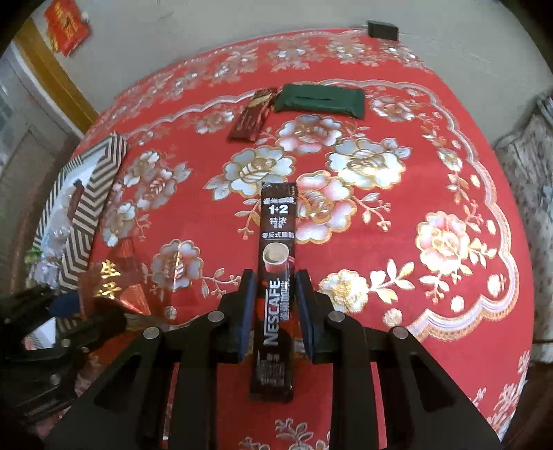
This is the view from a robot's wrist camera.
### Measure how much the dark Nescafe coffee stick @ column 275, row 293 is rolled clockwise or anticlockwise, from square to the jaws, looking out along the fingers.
clockwise by 2°

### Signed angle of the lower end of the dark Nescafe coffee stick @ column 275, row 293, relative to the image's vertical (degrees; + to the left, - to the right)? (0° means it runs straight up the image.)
2

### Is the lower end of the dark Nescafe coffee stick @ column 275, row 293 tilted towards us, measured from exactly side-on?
yes

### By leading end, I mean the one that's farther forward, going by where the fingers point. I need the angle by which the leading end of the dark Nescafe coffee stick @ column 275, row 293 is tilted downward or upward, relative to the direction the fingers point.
upward by 51°

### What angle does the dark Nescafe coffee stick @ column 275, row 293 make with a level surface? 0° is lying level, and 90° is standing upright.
1°

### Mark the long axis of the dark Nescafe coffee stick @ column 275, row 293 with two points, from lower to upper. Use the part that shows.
column 271, row 401 and column 279, row 182

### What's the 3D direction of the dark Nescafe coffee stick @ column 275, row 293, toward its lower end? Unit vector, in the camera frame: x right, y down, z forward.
[-0.03, 0.91, -0.42]

